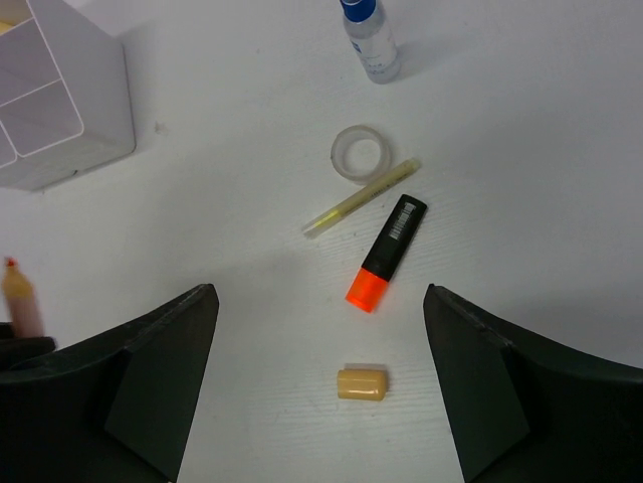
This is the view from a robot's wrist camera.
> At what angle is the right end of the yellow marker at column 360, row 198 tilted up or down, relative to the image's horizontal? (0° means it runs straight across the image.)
Up by 33 degrees.
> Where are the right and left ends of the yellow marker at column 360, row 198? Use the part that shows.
column 418, row 161 and column 304, row 234
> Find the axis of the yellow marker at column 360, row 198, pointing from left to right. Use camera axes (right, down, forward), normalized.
x=0.82, y=-0.51, z=-0.27
